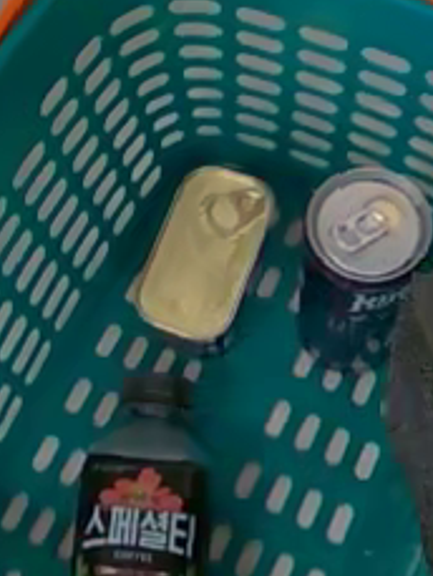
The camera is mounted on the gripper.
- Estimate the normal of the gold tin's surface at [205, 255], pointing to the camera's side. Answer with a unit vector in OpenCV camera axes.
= x=-0.04, y=-0.34, z=-0.94
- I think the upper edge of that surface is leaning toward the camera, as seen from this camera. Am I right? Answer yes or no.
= No
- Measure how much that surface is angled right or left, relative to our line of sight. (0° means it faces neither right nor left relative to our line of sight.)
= Left by 3°
